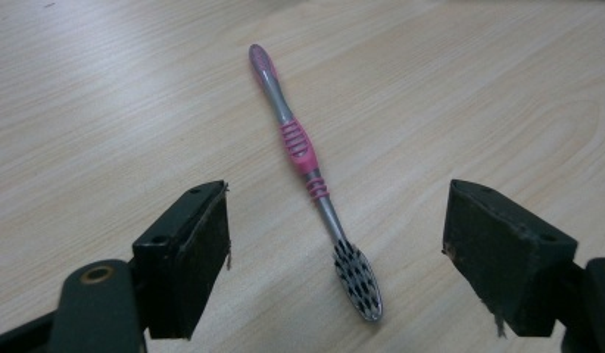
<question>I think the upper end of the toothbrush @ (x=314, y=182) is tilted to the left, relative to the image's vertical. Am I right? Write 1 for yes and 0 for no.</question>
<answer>1</answer>
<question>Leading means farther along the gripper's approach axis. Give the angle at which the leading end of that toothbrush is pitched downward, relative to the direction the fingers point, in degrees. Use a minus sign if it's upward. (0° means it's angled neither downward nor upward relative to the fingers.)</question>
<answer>-40</answer>
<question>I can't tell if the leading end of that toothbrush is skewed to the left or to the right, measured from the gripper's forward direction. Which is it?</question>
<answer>To the left</answer>
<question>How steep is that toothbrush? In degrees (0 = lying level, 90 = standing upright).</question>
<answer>2 deg</answer>
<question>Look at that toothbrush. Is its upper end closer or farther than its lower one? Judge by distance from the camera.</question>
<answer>Farther</answer>
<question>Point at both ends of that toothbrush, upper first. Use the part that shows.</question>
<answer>(x=254, y=44) and (x=375, y=321)</answer>
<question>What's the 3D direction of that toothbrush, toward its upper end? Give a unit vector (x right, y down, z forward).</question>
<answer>[-0.33, -0.79, 0.52]</answer>
